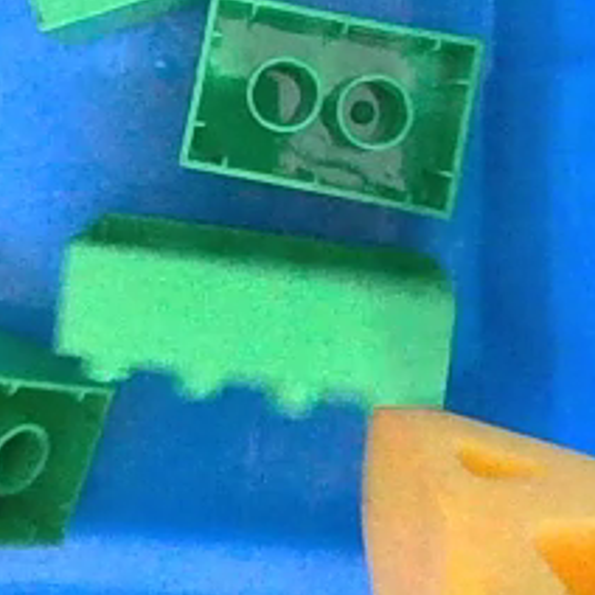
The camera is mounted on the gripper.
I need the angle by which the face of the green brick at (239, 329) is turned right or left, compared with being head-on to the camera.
3 degrees left

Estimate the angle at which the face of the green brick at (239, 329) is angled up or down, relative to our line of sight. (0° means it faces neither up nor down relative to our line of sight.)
10 degrees down

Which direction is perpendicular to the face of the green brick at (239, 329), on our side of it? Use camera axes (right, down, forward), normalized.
(0.00, 0.15, -0.99)

